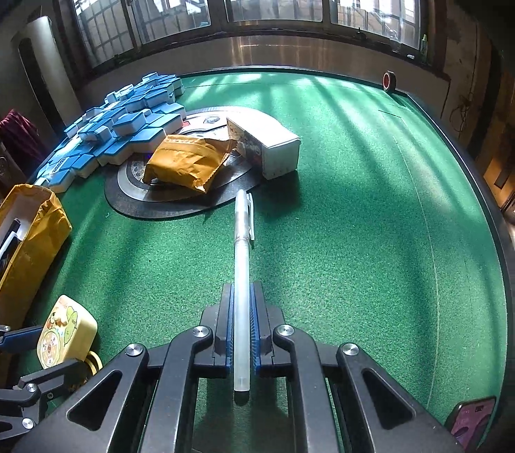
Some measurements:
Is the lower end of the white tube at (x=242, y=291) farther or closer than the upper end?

closer

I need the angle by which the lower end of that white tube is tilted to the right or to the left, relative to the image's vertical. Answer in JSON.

{"direction": "none", "degrees": 0}

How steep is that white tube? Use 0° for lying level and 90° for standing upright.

6°

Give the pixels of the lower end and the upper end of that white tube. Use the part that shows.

(x=241, y=392) and (x=241, y=189)

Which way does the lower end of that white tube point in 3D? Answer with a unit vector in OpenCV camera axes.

[0.05, 0.74, -0.68]

